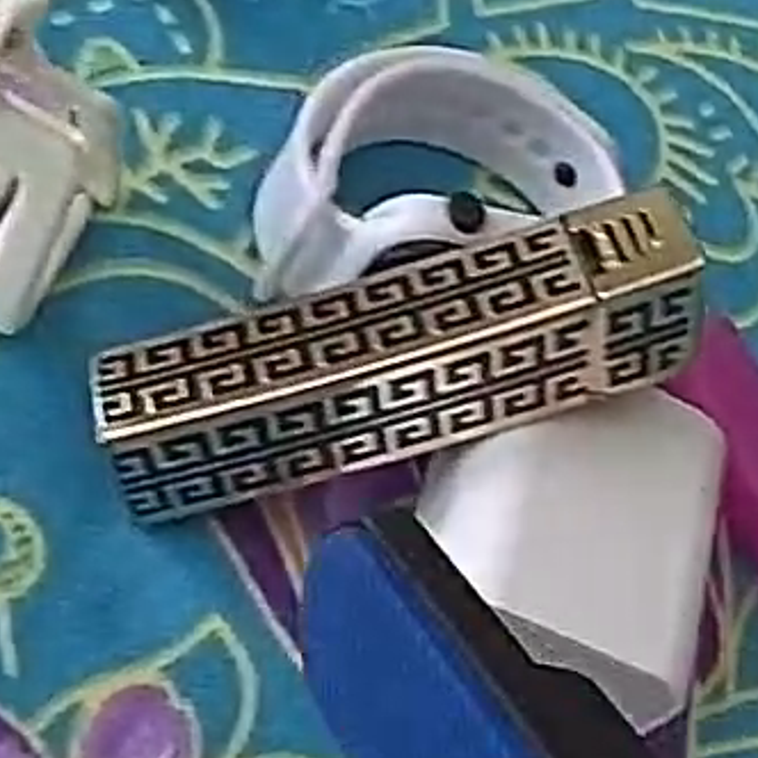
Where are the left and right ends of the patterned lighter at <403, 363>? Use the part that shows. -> <97, 451> and <701, 260>
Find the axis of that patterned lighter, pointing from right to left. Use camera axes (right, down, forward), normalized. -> (-0.96, 0.27, -0.07)
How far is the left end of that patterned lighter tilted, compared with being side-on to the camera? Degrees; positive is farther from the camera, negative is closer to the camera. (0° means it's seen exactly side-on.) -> -5
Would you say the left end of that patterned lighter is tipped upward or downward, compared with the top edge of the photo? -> down
